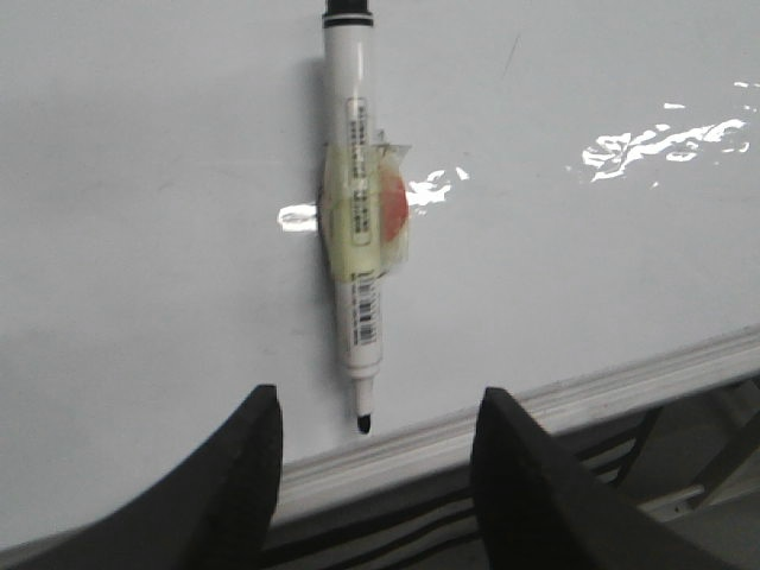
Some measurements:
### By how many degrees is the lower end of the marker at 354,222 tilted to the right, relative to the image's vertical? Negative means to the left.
2

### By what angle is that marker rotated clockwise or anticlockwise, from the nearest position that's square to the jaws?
4° anticlockwise

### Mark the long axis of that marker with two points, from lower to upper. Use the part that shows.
362,433 and 344,0

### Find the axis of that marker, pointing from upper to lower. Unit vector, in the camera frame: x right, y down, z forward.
x=0.03, y=0.97, z=0.22

